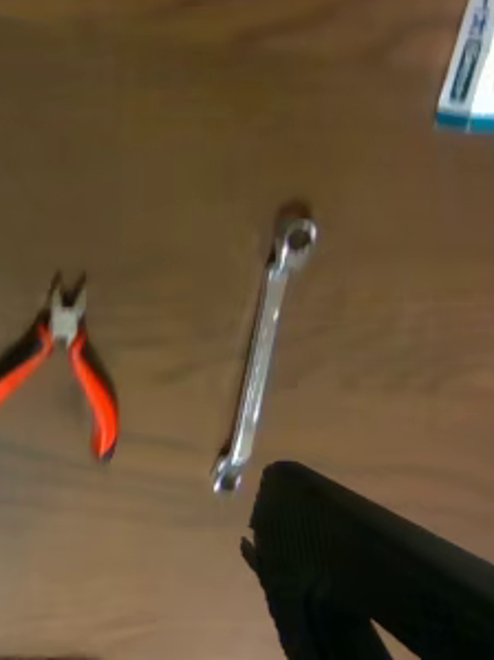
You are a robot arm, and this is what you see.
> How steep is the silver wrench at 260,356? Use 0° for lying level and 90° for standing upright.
1°.
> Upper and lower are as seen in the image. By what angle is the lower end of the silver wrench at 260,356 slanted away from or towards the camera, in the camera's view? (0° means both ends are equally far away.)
22° away from the camera.
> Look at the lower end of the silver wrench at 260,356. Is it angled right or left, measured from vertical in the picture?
Left.
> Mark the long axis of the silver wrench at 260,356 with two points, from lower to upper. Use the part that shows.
227,497 and 292,216
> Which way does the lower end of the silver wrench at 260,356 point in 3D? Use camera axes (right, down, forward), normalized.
[-0.20, 0.92, 0.33]
